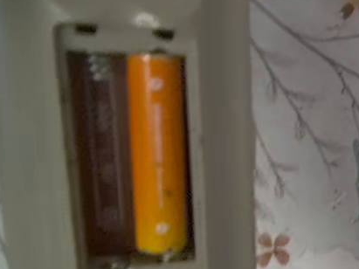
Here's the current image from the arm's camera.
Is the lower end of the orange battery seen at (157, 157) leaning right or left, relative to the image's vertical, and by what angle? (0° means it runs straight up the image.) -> 3° right
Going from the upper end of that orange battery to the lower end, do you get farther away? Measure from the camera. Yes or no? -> yes
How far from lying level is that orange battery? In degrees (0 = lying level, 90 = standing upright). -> 35°
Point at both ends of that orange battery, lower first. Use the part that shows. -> (162, 257) and (153, 54)
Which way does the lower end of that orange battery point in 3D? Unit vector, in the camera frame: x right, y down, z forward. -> (0.01, 0.98, 0.18)
